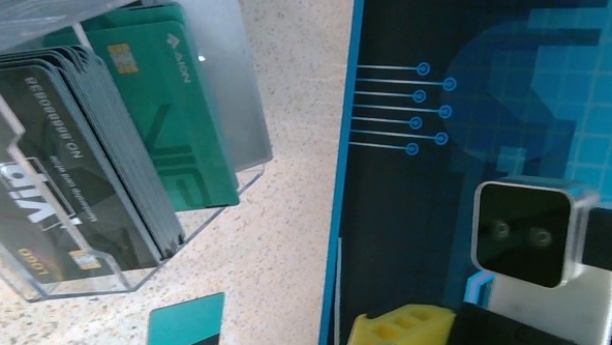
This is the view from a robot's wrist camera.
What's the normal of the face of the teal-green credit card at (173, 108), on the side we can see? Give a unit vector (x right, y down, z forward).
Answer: x=-0.01, y=0.55, z=-0.83
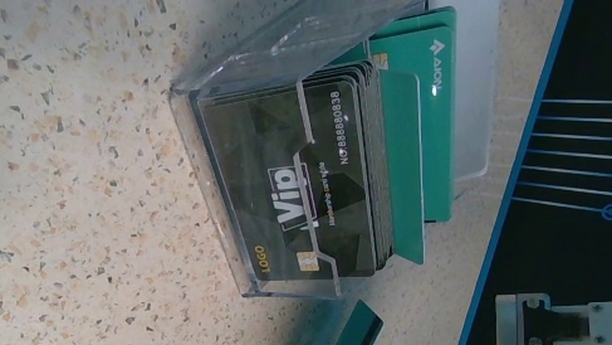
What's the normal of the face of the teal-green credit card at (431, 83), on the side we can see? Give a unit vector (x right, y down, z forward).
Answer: x=-0.16, y=0.40, z=-0.90
